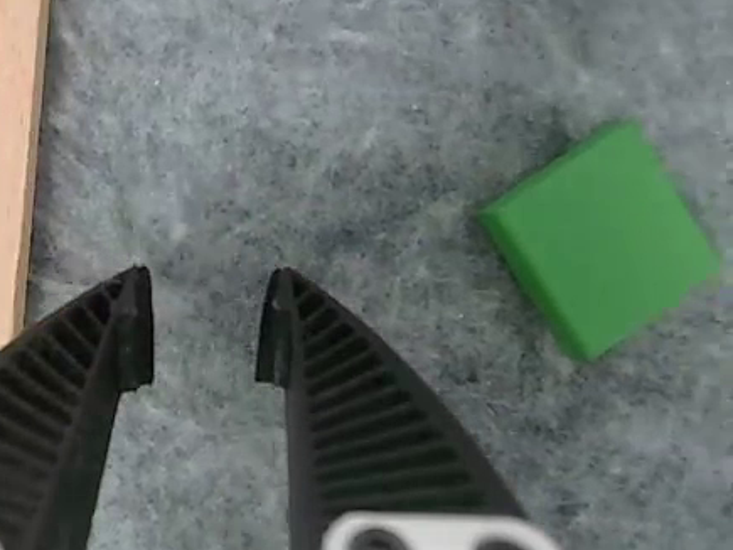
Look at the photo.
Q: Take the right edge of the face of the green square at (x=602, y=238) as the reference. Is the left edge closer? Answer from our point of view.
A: Yes
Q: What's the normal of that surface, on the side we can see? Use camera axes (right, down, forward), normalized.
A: [0.24, 0.05, -0.97]
